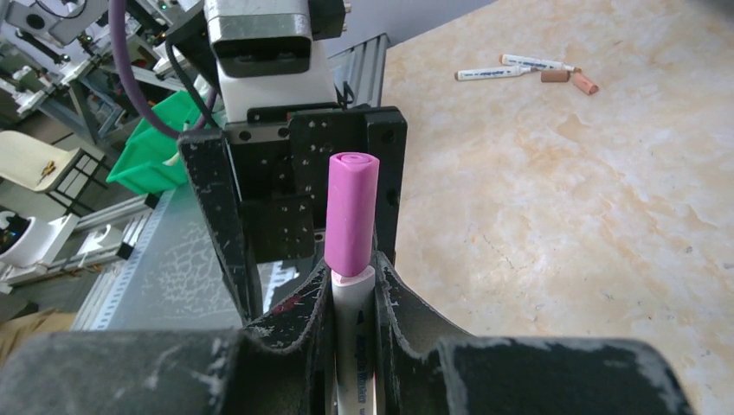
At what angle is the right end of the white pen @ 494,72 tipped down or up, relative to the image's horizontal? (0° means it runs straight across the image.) 5° up
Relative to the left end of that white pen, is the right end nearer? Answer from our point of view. Yep
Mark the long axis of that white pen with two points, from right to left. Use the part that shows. 536,69 and 454,76
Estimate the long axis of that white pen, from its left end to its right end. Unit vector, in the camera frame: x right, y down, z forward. (0.79, 0.12, -0.59)
